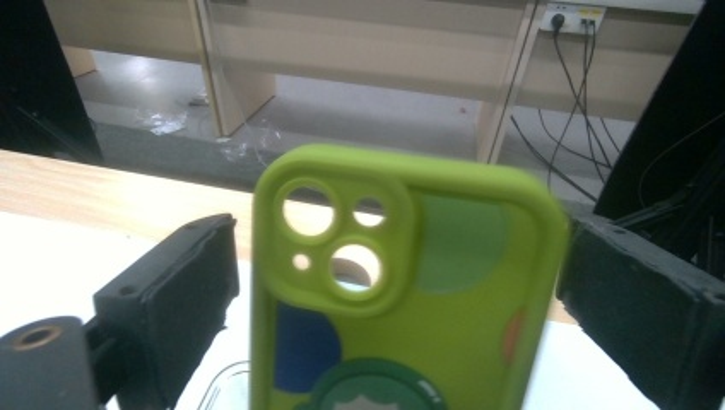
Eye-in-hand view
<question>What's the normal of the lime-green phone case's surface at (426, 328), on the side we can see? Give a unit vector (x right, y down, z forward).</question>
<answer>x=-0.09, y=0.28, z=-0.96</answer>
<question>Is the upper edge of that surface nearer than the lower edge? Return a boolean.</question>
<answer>True</answer>
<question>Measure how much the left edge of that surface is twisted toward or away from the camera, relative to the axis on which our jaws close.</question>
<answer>Away from the camera by 5°.</answer>
